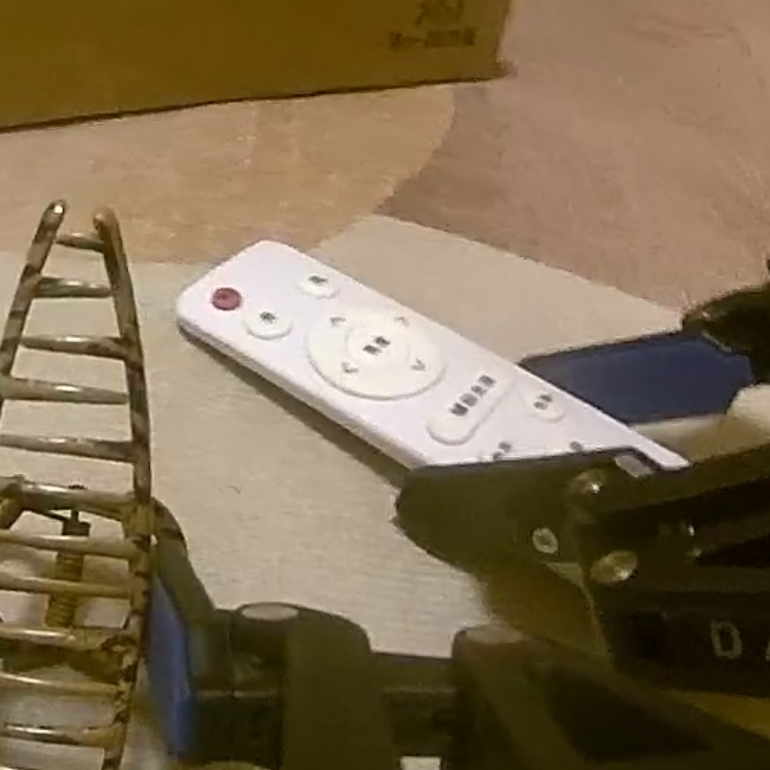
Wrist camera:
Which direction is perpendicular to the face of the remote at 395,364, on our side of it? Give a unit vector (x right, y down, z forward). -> [0.11, -0.66, -0.74]
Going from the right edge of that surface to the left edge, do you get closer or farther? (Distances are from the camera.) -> Closer.
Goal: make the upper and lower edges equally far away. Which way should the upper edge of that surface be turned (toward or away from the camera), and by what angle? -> Turn it toward the camera by 43 deg.
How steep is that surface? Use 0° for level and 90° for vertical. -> 9 deg.
